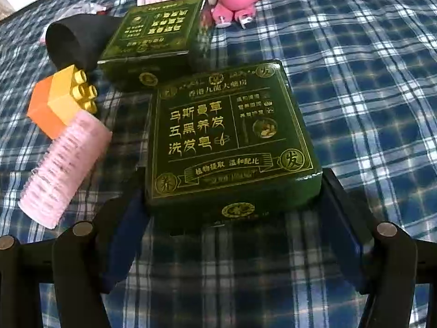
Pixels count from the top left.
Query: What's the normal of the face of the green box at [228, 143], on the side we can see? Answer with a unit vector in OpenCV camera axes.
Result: x=-0.19, y=-0.48, z=-0.86
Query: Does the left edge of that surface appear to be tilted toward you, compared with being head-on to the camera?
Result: Nope
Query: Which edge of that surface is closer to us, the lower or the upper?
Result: The lower edge
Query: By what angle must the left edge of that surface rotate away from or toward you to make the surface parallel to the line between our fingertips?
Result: Turn it toward me by 9°
